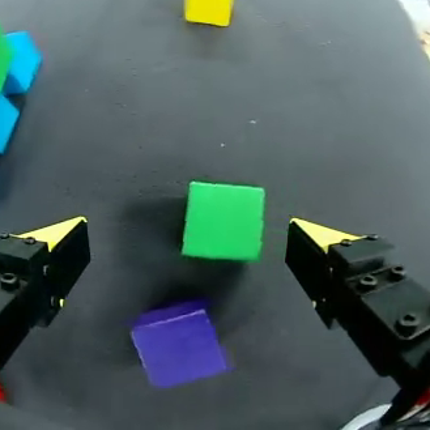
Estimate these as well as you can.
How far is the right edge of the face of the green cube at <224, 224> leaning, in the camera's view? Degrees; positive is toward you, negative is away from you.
-6
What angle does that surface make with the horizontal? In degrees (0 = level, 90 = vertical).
1 degree
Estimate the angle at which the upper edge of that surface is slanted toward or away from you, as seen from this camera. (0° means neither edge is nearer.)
away from me by 5 degrees
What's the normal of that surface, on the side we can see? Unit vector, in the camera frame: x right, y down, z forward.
x=0.07, y=-0.11, z=-0.99
